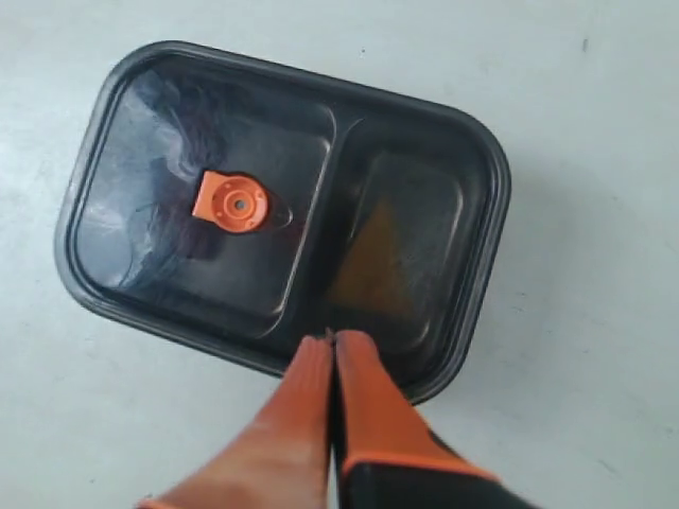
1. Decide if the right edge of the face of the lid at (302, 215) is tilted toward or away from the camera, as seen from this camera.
toward
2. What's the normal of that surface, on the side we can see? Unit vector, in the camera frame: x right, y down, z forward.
(-0.11, -0.04, -0.99)
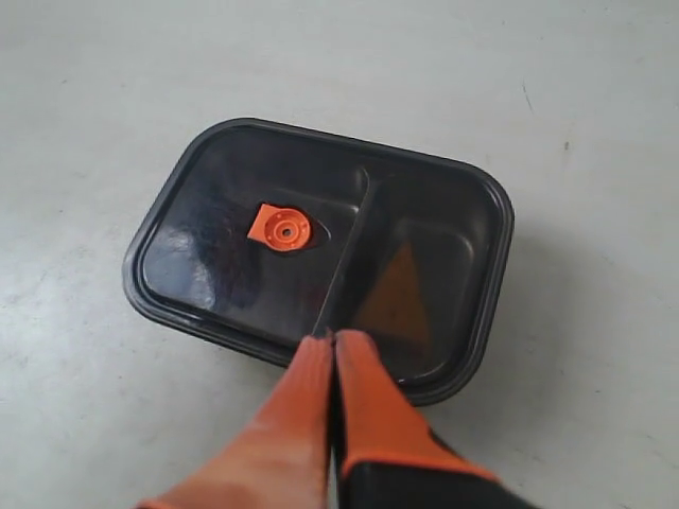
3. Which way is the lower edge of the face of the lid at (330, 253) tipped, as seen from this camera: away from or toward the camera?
toward
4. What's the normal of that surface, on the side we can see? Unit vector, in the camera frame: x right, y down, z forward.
(-0.11, -0.43, -0.90)
